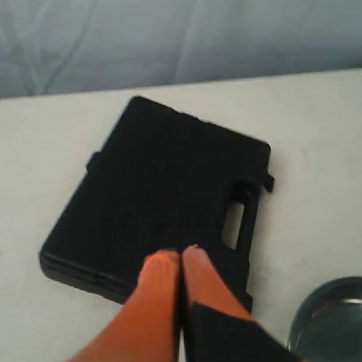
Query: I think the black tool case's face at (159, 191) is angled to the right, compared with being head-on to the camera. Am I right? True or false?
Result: true
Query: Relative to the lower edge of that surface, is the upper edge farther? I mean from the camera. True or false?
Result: true
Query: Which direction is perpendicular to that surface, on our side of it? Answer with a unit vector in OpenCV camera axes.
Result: (0.27, -0.58, -0.76)
